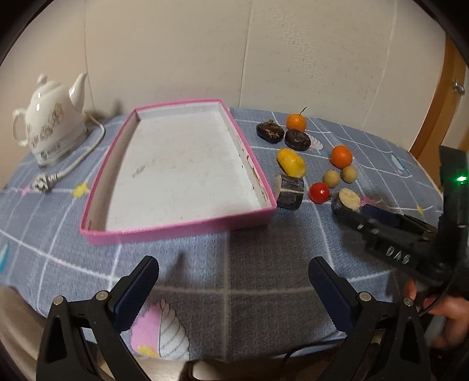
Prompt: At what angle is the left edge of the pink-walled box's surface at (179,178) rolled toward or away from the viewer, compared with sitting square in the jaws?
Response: toward by 4°

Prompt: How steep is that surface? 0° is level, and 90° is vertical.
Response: 0°

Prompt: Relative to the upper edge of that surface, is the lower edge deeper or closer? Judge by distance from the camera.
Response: closer

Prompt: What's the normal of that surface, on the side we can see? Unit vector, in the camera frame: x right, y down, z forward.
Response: [0.09, -0.68, -0.73]

